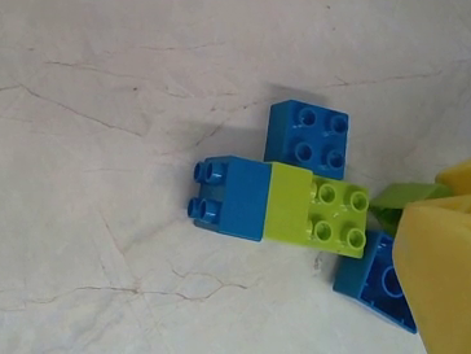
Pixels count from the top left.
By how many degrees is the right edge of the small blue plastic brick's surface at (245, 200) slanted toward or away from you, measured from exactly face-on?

Away by 24°.

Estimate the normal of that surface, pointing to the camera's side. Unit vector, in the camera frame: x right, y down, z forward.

x=0.39, y=-0.01, z=-0.92

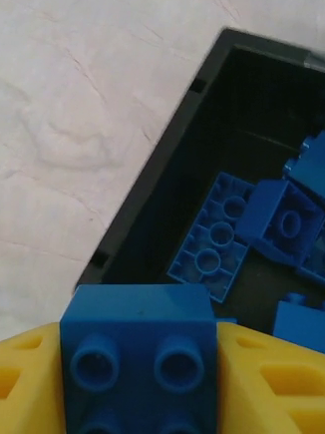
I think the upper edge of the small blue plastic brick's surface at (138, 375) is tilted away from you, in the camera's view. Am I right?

No.

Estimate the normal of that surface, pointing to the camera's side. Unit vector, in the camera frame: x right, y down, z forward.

x=0.02, y=0.15, z=-0.99

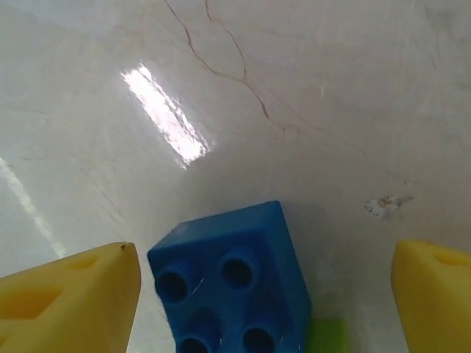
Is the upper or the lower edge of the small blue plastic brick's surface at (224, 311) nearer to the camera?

Upper.

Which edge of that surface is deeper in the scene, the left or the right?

Left.

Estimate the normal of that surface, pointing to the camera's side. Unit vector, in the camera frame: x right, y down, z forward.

x=-0.23, y=0.27, z=-0.93

